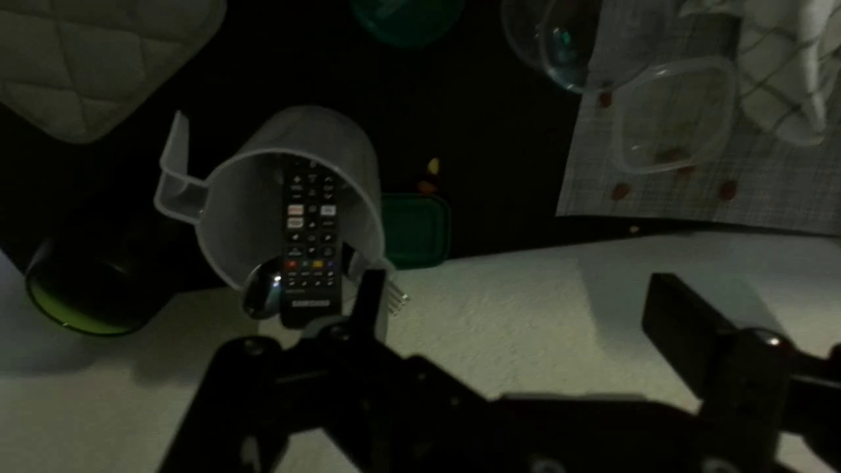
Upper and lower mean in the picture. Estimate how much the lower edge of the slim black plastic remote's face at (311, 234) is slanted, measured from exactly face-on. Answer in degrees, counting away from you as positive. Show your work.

Normal (right, down, forward): x=0.16, y=-0.24, z=-0.96
Result: -14

